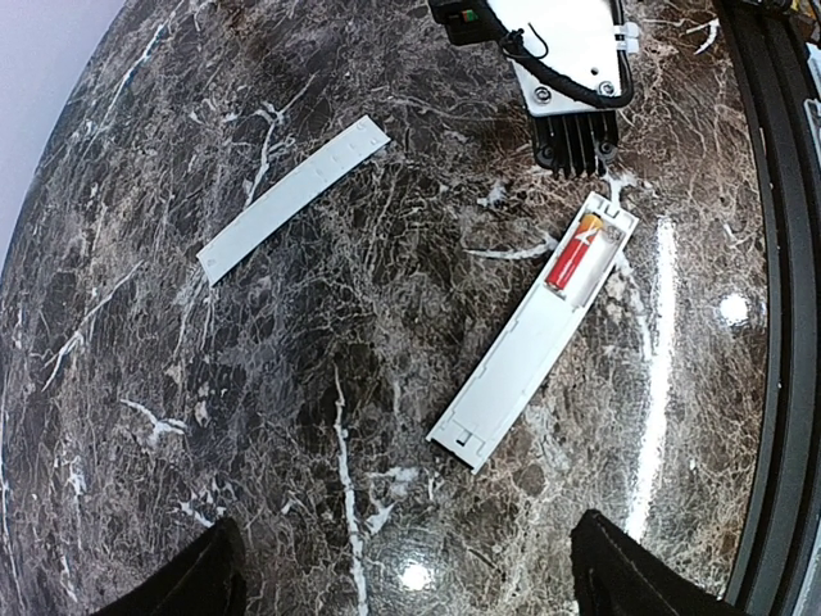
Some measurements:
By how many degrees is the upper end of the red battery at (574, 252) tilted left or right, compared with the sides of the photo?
Right by 31 deg
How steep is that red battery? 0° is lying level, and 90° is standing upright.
0 deg
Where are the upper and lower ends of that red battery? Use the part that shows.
(596, 215) and (552, 288)
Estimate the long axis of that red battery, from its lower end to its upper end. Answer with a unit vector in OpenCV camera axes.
x=0.58, y=-0.81, z=0.06
